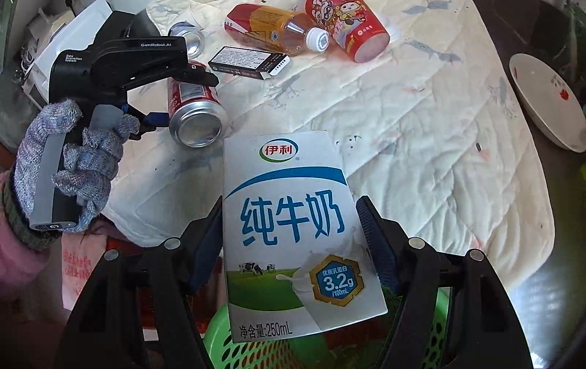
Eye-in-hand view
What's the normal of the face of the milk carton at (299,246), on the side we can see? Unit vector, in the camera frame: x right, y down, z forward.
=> x=0.07, y=-0.48, z=-0.88
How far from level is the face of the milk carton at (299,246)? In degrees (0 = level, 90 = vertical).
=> 18 deg
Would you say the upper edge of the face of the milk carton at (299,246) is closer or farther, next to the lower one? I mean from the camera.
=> farther
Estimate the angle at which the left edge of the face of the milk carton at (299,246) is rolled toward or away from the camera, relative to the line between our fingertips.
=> toward by 4 deg
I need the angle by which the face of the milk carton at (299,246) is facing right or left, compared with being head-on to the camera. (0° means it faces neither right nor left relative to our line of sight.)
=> right by 6 deg
